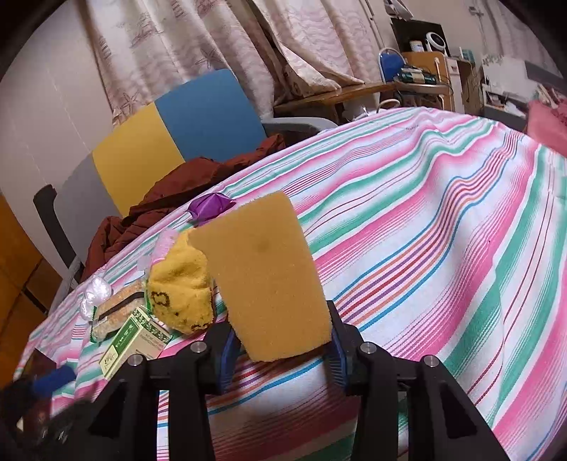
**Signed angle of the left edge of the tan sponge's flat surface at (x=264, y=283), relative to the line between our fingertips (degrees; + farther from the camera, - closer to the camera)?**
-1

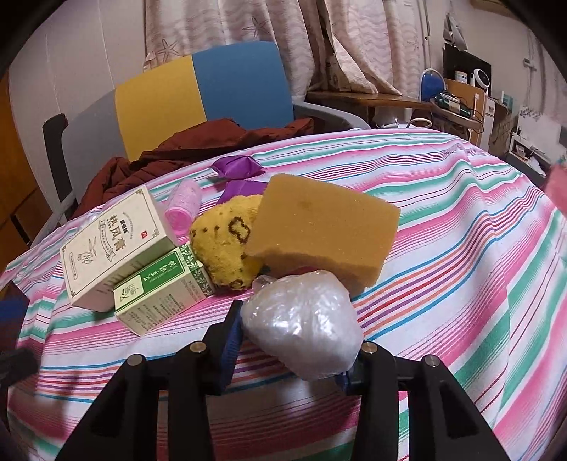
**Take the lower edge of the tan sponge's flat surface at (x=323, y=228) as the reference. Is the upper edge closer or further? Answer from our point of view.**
Further.

